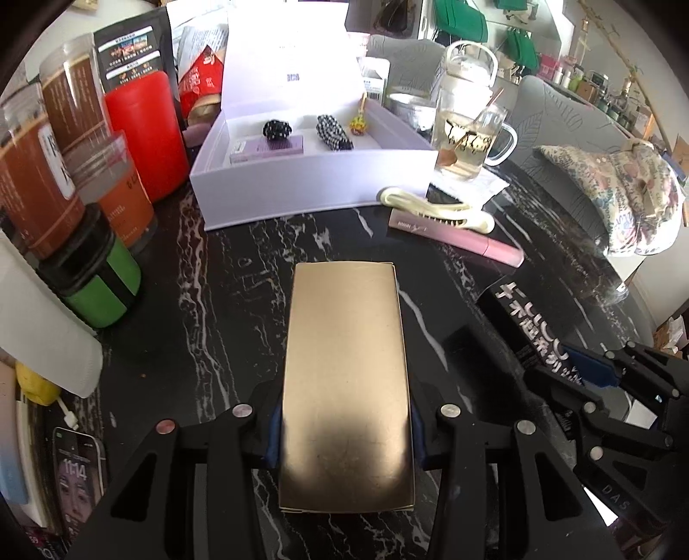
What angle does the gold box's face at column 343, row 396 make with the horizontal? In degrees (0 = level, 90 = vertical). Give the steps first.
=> Normal (right, down, forward): (0.02, -0.55, -0.83)
Up: (0.06, -0.60, -0.79)
Result: 4 degrees
